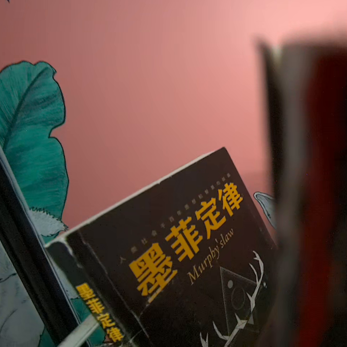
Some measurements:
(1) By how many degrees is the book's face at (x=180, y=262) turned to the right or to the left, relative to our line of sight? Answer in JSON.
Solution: {"direction": "right", "degrees": 39}
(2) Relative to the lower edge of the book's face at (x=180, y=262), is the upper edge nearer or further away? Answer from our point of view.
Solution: further away
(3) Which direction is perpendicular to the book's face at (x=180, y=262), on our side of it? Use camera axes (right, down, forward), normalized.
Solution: [0.60, -0.31, -0.73]
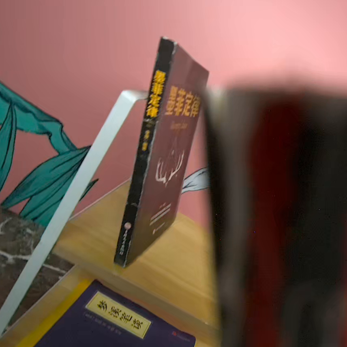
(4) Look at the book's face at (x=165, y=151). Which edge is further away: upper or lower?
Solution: lower
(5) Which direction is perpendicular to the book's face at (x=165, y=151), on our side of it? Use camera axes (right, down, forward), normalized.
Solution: [0.91, 0.31, -0.29]
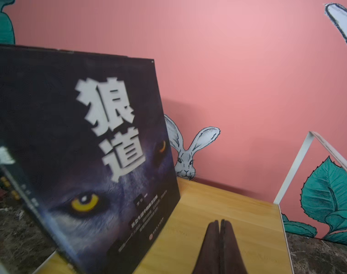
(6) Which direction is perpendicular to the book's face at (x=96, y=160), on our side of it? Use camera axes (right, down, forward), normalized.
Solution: [0.84, 0.00, -0.55]
